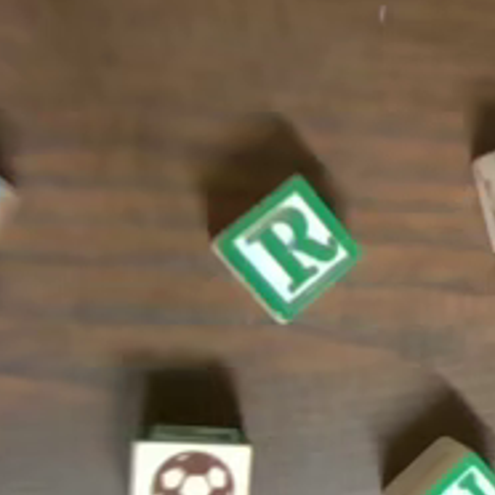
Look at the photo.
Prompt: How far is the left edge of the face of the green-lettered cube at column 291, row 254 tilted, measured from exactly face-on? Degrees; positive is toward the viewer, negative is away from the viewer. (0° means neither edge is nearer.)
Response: 5

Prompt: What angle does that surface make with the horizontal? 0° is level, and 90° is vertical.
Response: 0 degrees

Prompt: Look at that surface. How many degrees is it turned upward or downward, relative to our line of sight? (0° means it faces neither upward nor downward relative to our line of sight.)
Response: Up by 2 degrees

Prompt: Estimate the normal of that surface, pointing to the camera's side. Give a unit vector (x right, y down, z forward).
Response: (0.05, -0.04, -1.00)

